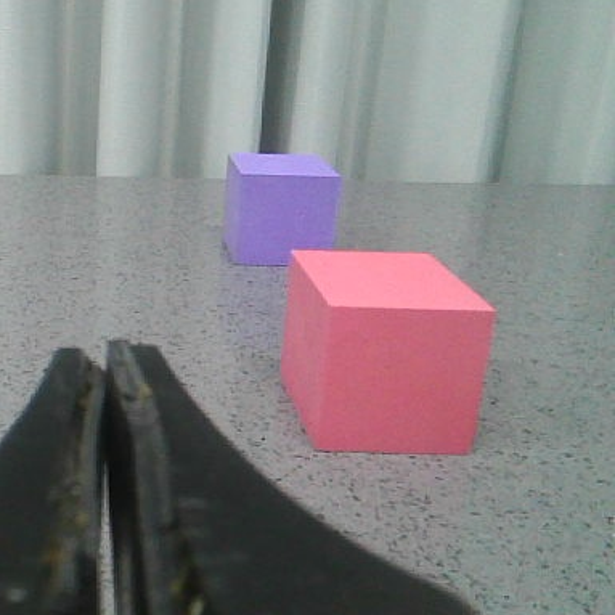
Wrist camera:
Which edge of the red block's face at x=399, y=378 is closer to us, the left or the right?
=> the left edge
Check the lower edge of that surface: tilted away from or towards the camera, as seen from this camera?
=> away
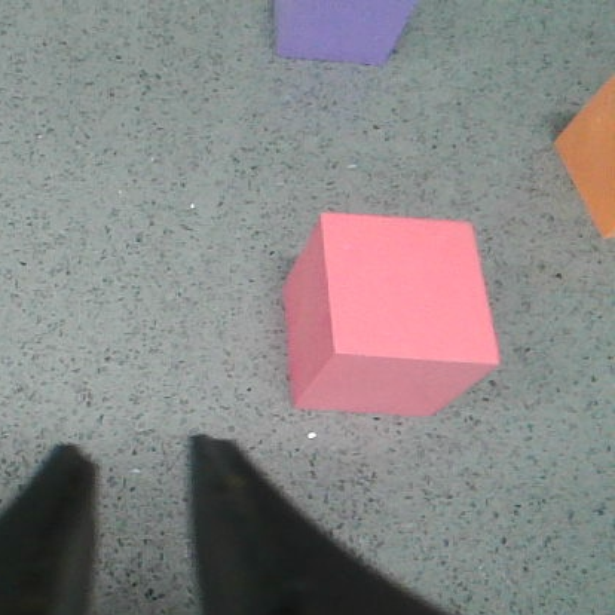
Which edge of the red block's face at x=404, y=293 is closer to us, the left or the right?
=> the left edge
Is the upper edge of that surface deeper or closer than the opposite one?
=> deeper
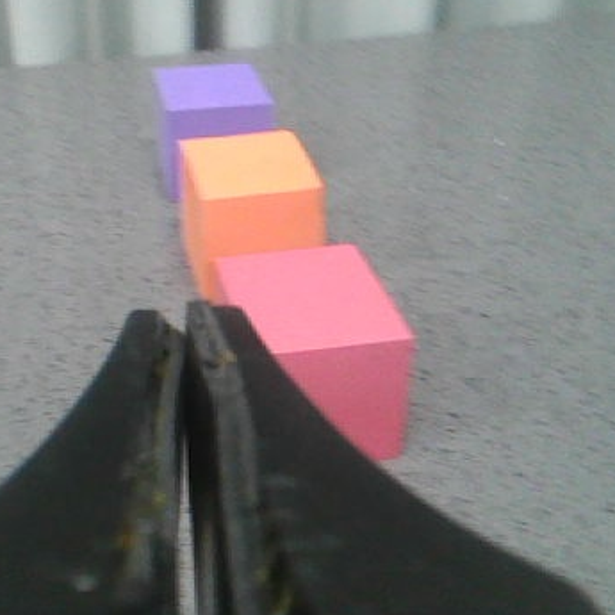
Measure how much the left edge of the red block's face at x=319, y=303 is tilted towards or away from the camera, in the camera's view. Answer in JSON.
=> {"direction": "towards", "degrees": 7}
